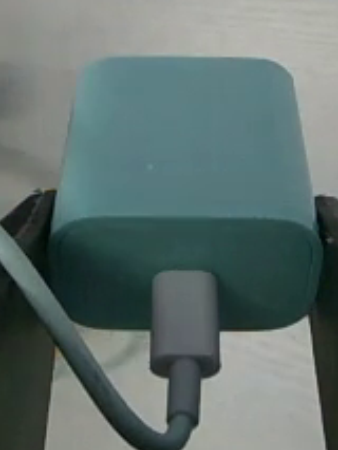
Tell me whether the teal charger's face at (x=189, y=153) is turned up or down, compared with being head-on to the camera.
up

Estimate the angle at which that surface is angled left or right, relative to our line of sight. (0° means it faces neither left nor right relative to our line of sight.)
left by 1°

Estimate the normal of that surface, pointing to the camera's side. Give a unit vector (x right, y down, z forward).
[-0.02, -0.67, -0.74]

